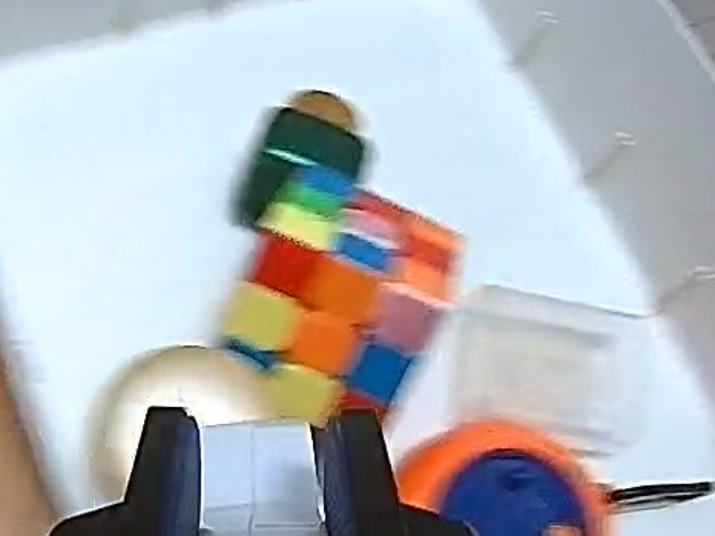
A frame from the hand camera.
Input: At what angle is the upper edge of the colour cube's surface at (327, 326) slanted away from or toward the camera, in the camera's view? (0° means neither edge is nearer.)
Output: 26 degrees toward the camera
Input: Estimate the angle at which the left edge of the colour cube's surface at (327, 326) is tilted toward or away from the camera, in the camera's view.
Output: 7 degrees away from the camera
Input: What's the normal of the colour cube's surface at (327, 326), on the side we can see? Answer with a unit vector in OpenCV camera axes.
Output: (-0.08, 0.37, -0.92)
